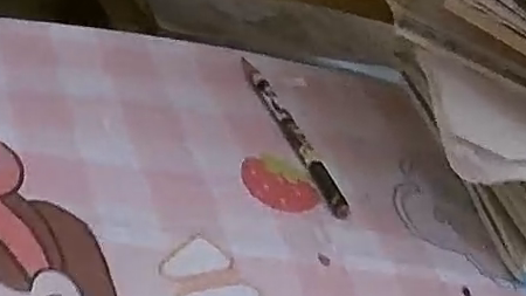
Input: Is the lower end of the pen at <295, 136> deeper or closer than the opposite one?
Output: closer
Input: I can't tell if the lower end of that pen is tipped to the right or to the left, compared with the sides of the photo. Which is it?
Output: right
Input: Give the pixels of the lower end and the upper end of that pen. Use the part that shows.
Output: <345, 217> and <240, 58>
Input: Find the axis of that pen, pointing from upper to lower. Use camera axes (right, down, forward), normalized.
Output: [0.36, 0.58, -0.73]
